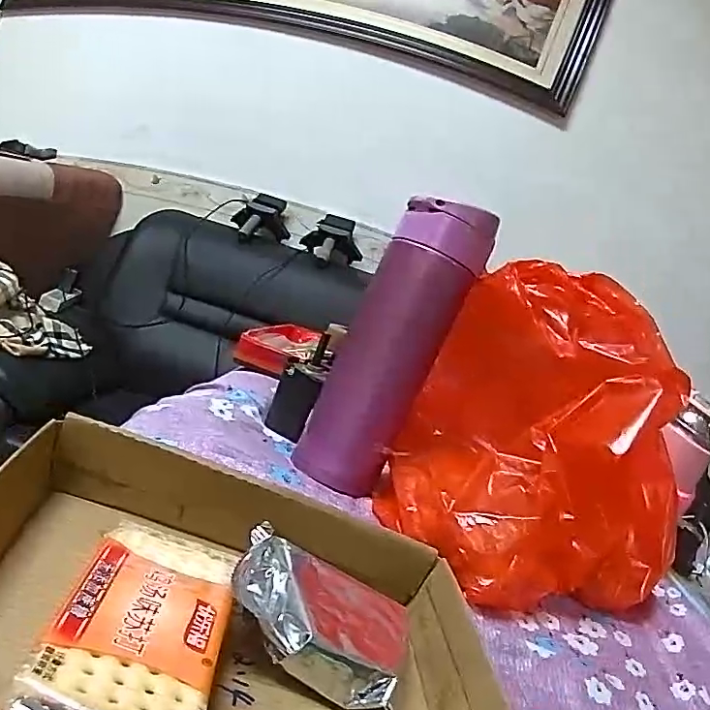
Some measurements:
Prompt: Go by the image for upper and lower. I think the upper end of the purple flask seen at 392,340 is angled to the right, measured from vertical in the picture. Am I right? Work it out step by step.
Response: Ends: upper 461,197; lower 324,486
Result: Yep.

